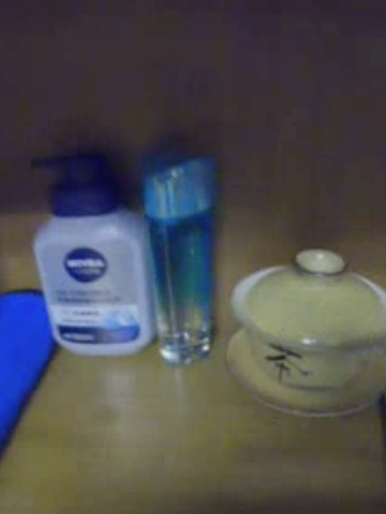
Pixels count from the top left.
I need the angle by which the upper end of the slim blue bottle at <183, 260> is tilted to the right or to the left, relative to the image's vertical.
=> Left by 3°.
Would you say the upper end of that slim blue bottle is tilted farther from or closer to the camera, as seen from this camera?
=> Closer.
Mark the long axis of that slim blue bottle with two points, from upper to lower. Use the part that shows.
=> <178, 157> and <188, 364>
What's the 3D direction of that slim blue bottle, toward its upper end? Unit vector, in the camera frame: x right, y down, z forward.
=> [-0.03, -0.87, -0.49]
